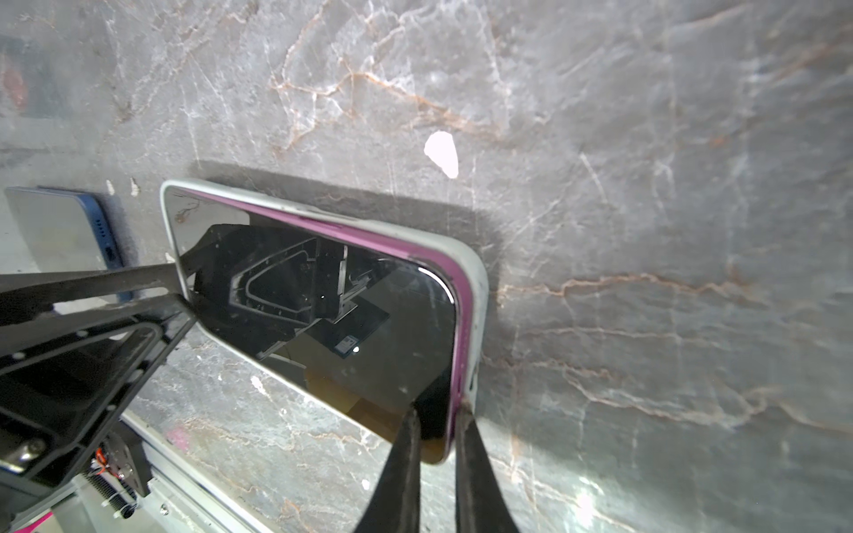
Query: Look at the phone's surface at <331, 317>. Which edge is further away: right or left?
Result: Left.
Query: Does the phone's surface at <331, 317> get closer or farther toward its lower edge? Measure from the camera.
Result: Farther.
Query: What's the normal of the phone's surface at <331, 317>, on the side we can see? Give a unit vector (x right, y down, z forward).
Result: [-0.49, 0.31, -0.81]
